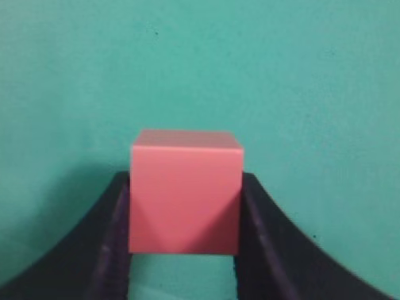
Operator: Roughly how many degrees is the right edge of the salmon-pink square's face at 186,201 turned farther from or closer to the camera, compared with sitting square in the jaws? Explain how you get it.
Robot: Normal (right, down, forward): x=0.10, y=0.09, z=-0.99
Line between the fingertips: x=1.00, y=-0.01, z=0.06
Result: farther by 2°
